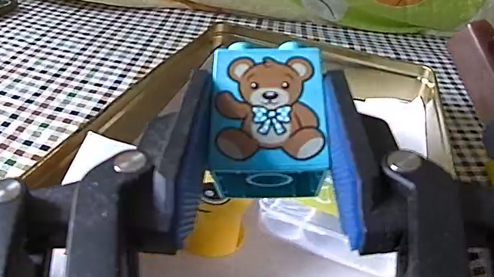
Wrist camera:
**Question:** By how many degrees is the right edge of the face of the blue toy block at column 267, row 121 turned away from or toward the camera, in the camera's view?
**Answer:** 2 degrees toward

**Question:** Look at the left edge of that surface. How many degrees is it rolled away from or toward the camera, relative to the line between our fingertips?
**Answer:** 3 degrees away

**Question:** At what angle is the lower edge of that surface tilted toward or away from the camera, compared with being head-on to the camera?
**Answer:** 16 degrees toward

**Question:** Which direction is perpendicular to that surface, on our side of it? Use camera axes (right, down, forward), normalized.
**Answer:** (-0.08, -0.23, -0.97)

